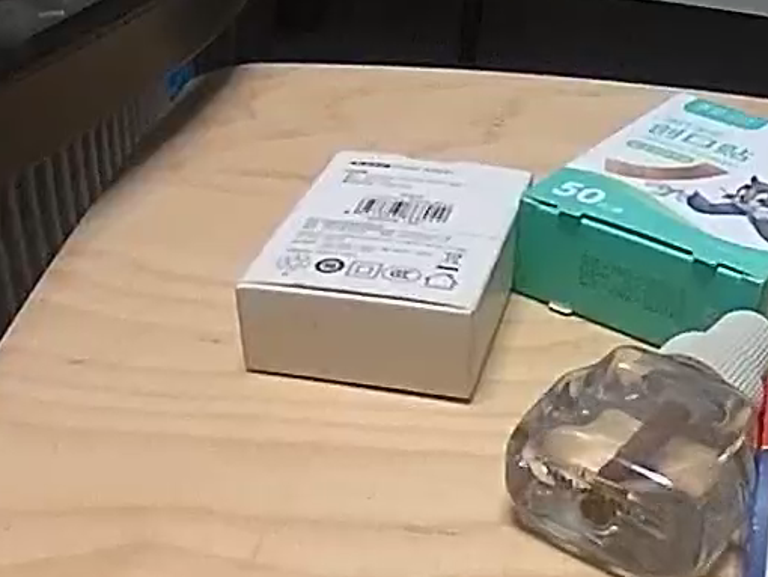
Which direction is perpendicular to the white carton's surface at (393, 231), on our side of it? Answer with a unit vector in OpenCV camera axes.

[-0.02, -0.85, -0.52]

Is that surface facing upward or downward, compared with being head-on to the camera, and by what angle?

Upward by 61 degrees

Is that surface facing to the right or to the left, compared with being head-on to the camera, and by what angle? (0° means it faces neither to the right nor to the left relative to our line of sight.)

To the left by 1 degree

